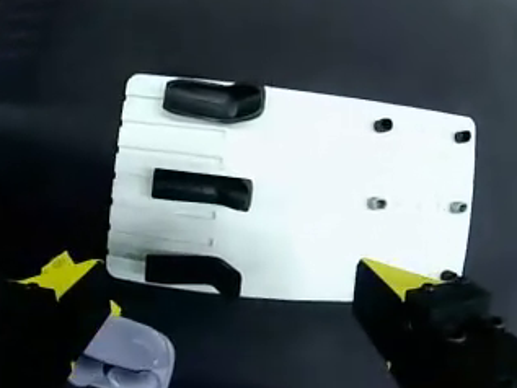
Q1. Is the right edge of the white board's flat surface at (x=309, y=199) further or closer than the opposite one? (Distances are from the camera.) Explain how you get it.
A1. Normal (right, down, forward): x=0.07, y=0.03, z=-1.00
Result: further

